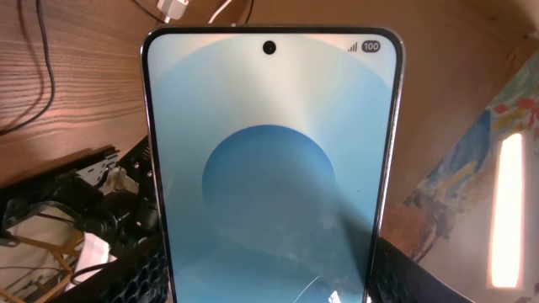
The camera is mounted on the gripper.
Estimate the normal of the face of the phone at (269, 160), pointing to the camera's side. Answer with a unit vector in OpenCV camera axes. [-0.02, 0.30, -0.95]
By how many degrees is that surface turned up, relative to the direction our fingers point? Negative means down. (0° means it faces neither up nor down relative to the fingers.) 9
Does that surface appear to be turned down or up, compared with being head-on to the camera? Down
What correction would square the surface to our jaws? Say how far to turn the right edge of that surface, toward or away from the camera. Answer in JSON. {"turn": "away", "degrees": 1}
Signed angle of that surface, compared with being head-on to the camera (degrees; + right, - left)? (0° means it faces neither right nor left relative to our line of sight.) -1
